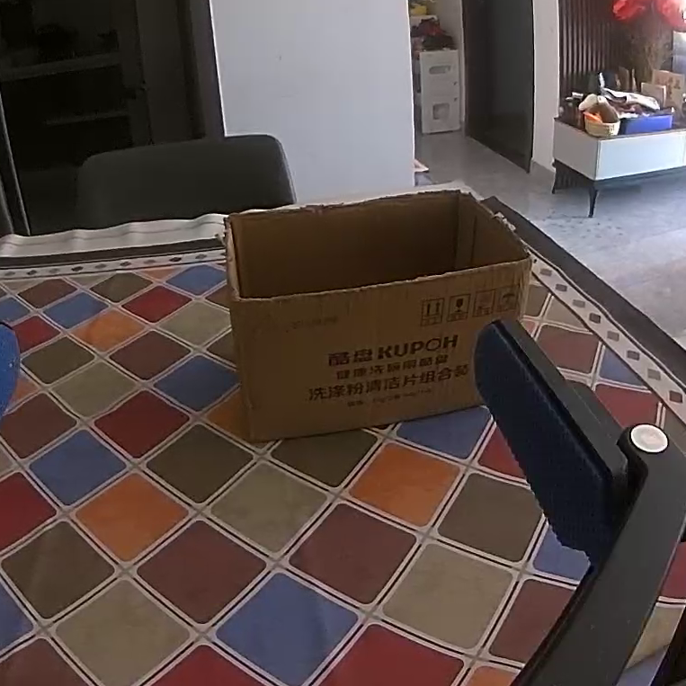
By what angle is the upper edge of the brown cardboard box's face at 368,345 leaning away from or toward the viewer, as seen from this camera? 40° toward.
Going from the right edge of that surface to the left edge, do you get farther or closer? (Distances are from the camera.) Closer.
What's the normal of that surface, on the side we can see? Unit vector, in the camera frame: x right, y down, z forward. (0.18, 0.62, -0.76)
